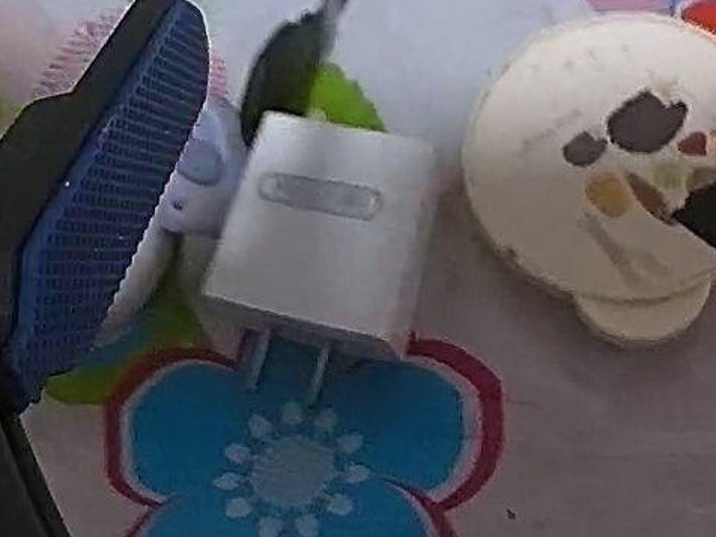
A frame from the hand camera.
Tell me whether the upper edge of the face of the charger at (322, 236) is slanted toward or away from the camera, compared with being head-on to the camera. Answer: Away.
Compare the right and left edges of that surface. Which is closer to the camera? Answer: Right.
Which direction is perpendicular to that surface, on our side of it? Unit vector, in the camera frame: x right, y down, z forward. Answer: x=-0.17, y=-0.27, z=-0.95
